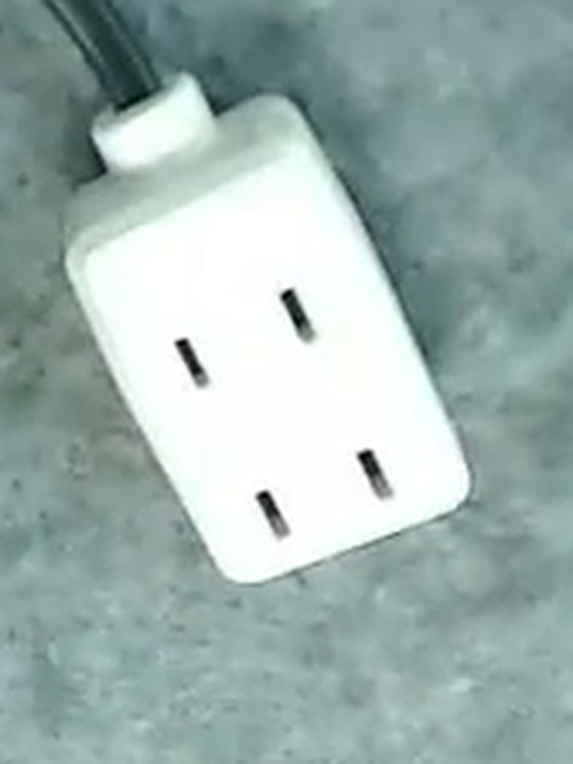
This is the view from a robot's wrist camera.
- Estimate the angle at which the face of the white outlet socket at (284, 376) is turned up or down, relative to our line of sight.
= down by 23°
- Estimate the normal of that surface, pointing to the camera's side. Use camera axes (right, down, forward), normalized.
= x=0.16, y=0.39, z=-0.90
